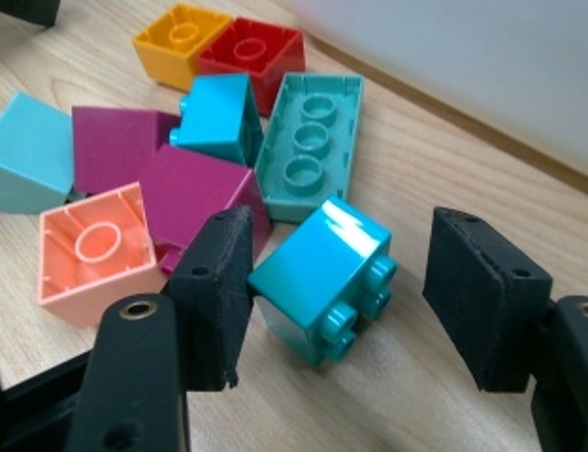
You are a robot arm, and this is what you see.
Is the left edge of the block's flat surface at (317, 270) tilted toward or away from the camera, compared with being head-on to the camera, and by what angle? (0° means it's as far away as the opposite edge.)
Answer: away from the camera by 5°
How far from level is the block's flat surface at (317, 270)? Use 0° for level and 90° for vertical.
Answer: 1°
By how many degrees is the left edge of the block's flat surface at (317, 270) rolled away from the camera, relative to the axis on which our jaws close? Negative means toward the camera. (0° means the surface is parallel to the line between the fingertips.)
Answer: 6
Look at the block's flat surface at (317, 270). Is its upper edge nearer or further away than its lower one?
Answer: further away
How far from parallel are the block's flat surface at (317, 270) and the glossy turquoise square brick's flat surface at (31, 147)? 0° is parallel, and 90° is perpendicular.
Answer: 43°
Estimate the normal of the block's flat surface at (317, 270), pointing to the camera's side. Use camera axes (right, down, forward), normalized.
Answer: x=-0.13, y=-0.55, z=-0.83
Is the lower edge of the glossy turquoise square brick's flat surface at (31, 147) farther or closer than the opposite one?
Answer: closer
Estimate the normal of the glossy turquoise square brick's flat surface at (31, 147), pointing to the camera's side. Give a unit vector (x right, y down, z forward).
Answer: x=0.57, y=-0.33, z=-0.75
